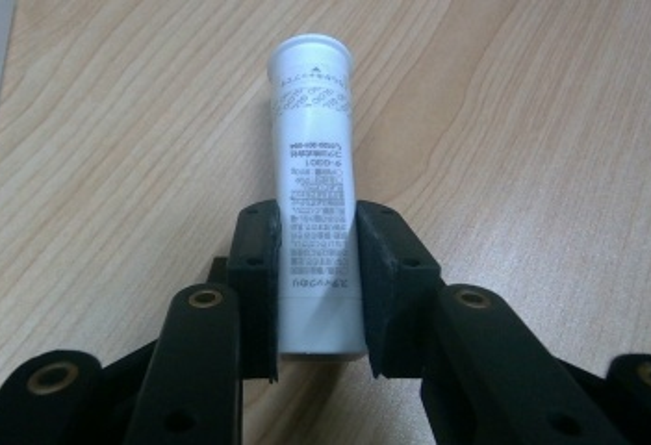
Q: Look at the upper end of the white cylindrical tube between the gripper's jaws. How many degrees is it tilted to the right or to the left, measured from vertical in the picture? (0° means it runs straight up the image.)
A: left by 2°
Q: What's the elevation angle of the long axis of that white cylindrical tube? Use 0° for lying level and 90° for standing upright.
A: 10°
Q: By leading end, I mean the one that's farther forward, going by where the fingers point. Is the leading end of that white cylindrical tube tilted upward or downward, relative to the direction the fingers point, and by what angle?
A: up by 59°
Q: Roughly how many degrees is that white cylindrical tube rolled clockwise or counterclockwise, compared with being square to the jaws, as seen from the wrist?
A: CCW by 1°
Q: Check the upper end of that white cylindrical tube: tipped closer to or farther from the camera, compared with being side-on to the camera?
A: farther
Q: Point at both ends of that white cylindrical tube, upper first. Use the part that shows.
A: column 307, row 35 and column 321, row 359
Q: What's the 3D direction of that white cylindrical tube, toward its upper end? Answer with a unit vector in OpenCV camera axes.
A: (-0.05, -0.97, 0.24)
